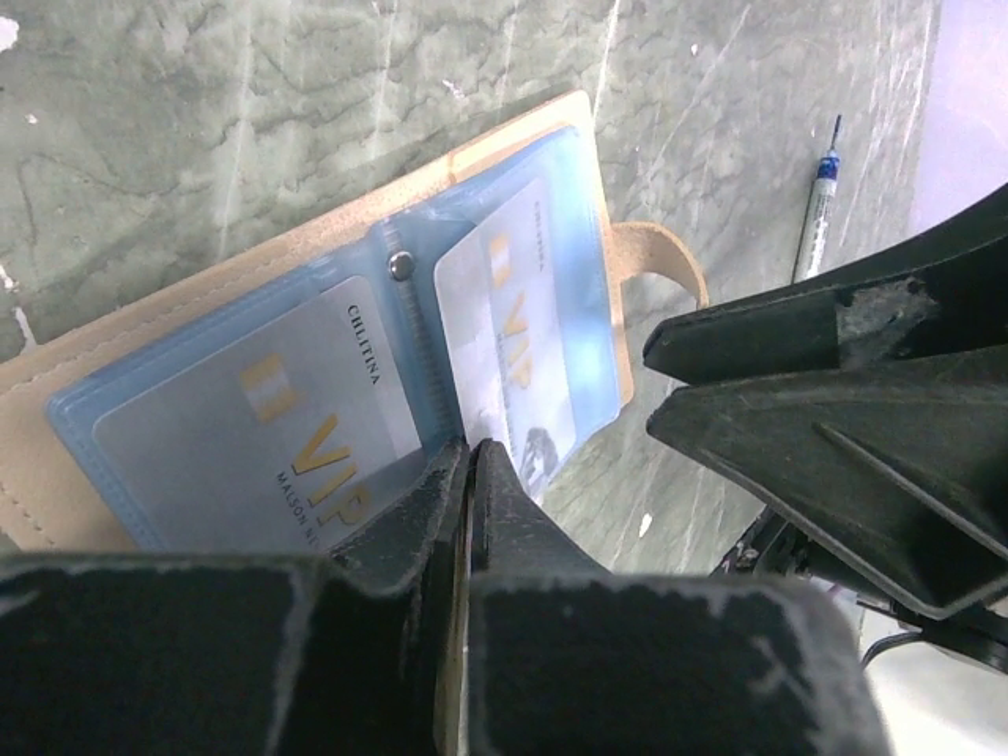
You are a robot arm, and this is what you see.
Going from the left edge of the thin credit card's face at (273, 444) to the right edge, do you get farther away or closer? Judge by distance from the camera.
Farther away.

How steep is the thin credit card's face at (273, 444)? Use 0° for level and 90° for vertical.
2°.

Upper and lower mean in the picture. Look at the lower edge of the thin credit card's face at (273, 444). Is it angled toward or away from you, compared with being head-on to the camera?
Away.

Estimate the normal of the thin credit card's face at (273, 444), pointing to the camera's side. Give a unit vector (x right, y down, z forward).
x=0.71, y=0.17, z=-0.68

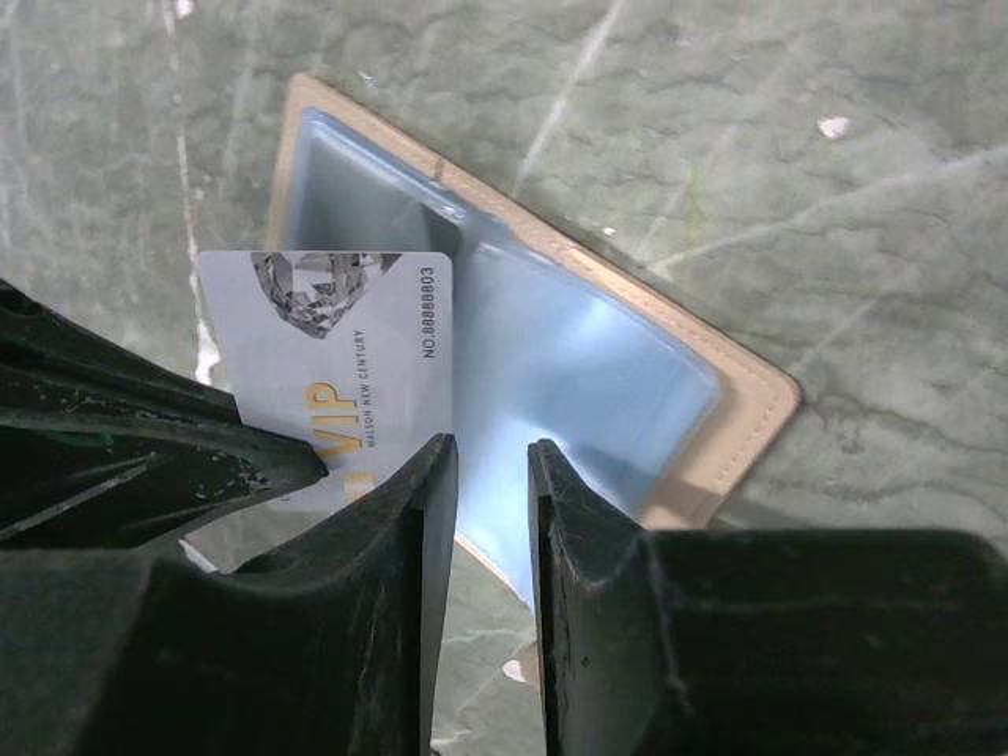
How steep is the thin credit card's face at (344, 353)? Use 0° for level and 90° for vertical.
42°.

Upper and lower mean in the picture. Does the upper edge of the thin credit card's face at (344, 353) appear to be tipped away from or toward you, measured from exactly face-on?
Toward.

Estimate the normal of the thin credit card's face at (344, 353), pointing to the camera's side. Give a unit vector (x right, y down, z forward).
x=0.08, y=0.60, z=-0.79

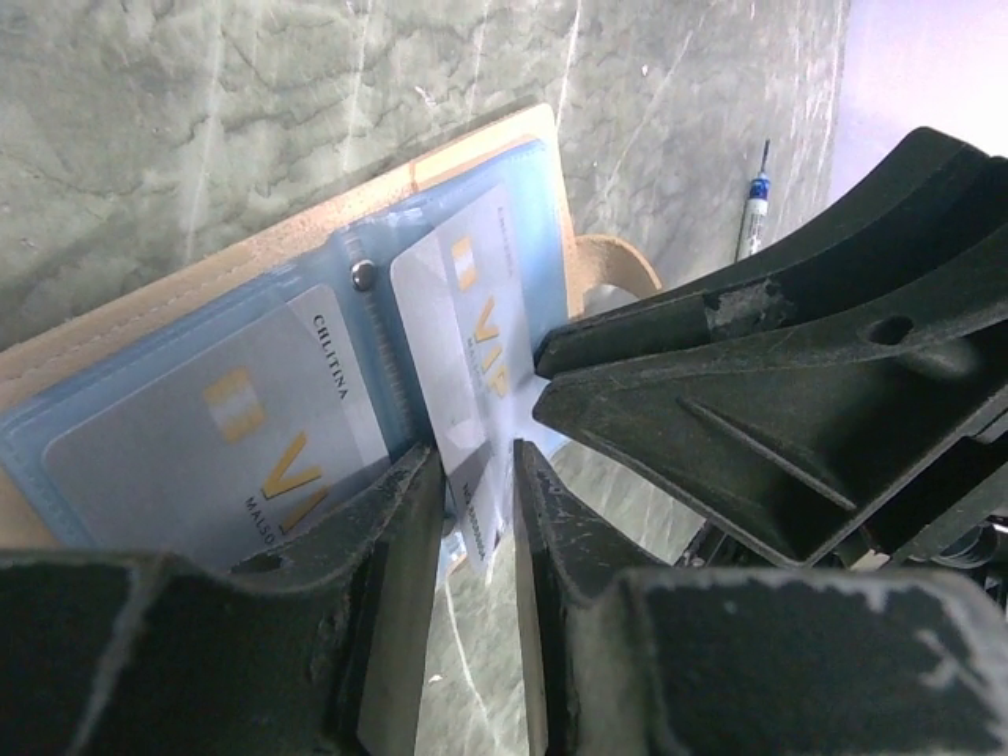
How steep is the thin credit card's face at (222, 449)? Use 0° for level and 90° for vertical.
1°.

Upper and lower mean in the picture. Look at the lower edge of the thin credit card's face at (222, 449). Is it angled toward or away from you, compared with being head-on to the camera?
Away.

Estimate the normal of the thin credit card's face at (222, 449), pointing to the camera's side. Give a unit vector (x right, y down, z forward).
x=0.79, y=0.17, z=-0.58

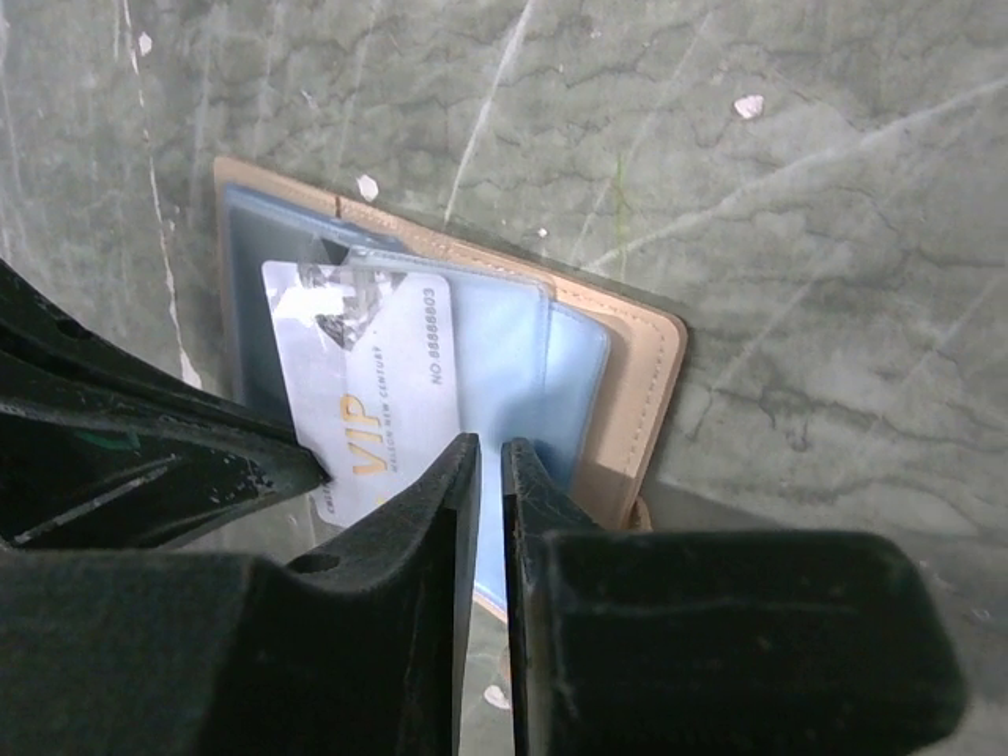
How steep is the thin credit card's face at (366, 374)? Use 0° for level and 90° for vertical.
12°.

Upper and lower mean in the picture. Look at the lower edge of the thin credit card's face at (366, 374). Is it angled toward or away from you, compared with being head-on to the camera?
Away.

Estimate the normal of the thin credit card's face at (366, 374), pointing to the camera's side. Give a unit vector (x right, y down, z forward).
x=-0.42, y=0.37, z=-0.83

